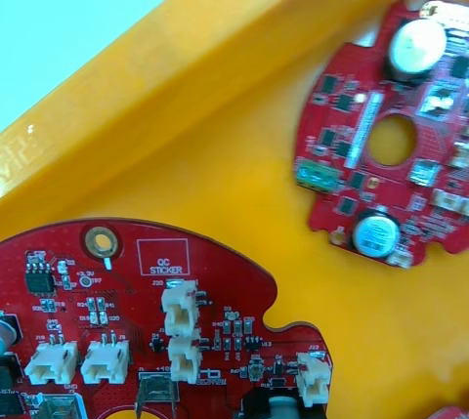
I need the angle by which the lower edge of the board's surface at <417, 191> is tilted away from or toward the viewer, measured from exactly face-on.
away by 4 deg
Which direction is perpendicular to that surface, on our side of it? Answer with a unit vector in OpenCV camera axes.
x=-0.25, y=0.10, z=-0.96
